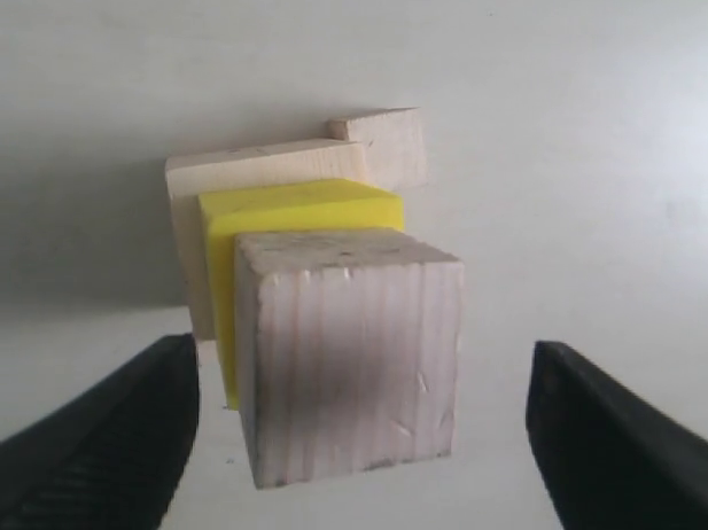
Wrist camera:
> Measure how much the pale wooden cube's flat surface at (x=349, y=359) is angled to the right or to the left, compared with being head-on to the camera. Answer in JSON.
{"direction": "right", "degrees": 18}
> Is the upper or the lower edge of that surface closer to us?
the upper edge
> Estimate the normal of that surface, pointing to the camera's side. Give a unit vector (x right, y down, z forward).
[0.28, 0.24, -0.93]
